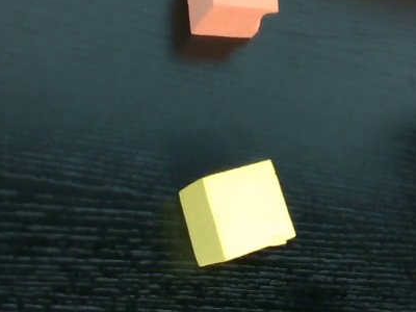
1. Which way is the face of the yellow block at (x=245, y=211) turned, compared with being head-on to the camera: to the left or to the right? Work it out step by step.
Normal (right, down, forward): x=0.36, y=-0.26, z=-0.90
Result: Right.
